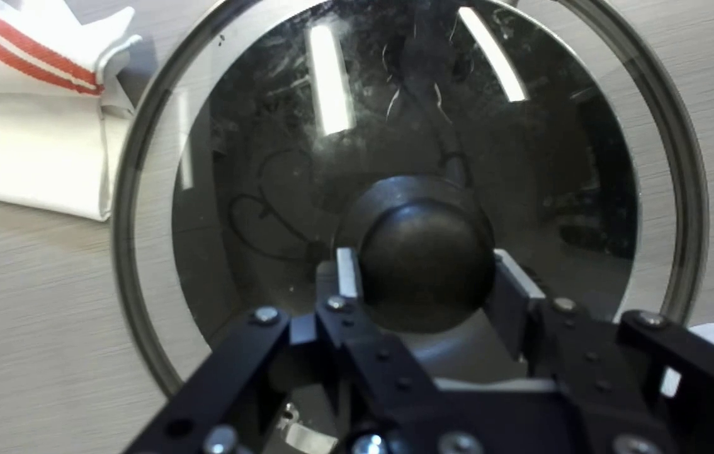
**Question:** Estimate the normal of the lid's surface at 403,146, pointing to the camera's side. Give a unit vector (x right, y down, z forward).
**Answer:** (0.04, 0.09, -0.99)

